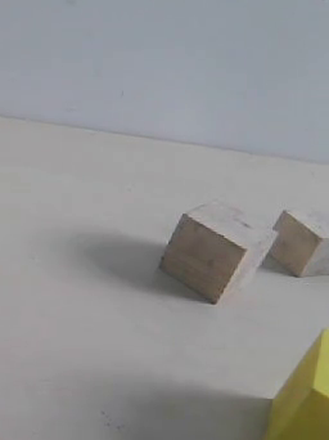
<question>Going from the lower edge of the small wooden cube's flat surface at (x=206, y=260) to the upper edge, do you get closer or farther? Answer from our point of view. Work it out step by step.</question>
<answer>Normal (right, down, forward): [-0.51, 0.25, -0.82]
Result: Closer.</answer>
